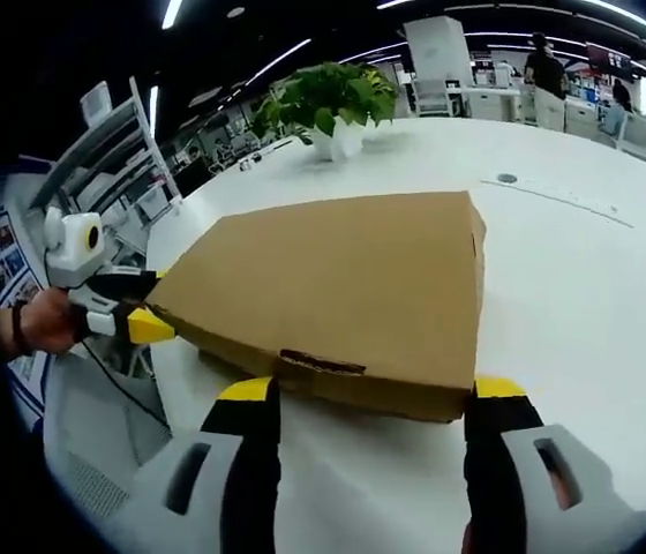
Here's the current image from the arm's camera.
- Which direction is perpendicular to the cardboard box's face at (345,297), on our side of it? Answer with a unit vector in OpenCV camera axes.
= [-0.37, -0.68, -0.63]
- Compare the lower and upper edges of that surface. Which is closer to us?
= the lower edge
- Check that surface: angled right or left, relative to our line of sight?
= left
